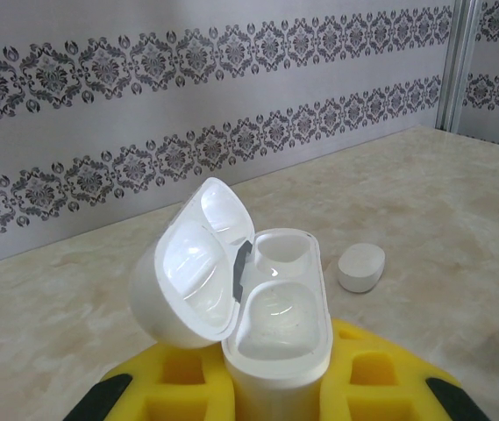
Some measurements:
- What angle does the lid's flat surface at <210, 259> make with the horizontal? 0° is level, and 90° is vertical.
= 54°
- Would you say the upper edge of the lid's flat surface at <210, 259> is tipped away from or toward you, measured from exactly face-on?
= away from me
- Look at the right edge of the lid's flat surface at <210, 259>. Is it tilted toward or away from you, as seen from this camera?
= away from me
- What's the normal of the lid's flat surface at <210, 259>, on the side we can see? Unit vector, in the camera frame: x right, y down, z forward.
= [0.73, -0.53, -0.43]
